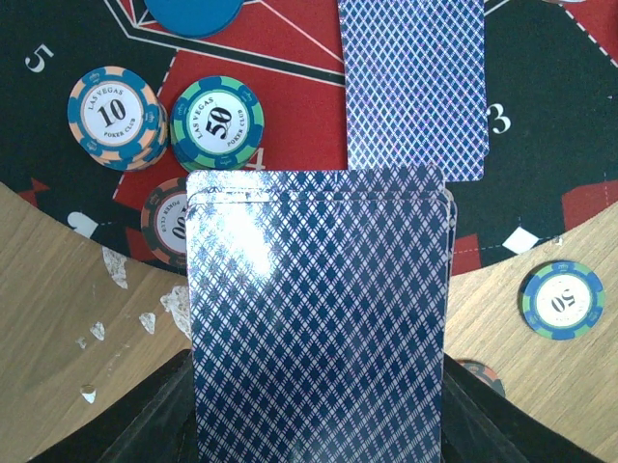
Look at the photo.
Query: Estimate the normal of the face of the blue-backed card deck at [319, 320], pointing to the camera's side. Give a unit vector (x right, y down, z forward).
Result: x=-0.02, y=0.09, z=-1.00
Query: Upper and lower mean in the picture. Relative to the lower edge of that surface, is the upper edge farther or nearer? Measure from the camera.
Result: nearer
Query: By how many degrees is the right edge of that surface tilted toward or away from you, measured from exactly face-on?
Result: 0 deg
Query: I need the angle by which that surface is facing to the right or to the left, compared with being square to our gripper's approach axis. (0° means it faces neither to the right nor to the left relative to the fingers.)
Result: 1 deg left
